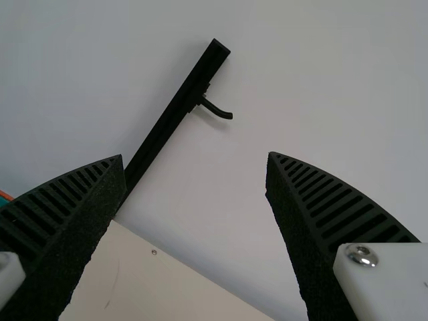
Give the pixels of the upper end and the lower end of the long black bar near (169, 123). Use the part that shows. (225, 46) and (113, 200)
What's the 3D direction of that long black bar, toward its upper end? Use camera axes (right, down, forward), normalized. [0.61, -0.72, -0.32]
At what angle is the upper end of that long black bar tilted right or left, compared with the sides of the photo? 36° right
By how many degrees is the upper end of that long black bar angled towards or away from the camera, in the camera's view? 21° towards
